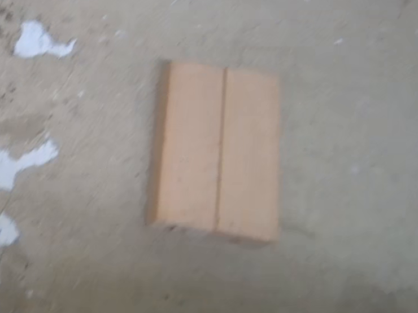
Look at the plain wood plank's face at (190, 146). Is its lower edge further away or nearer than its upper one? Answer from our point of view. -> nearer
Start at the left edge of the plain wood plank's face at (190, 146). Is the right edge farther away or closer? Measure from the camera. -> farther away
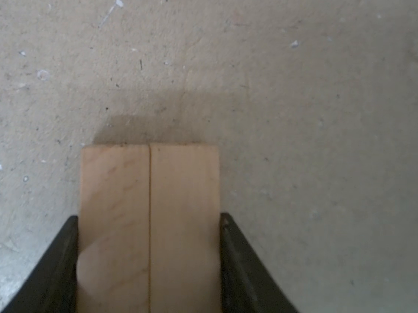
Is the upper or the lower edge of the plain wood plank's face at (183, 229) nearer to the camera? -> the upper edge
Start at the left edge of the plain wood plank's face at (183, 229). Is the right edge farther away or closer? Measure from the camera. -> farther away
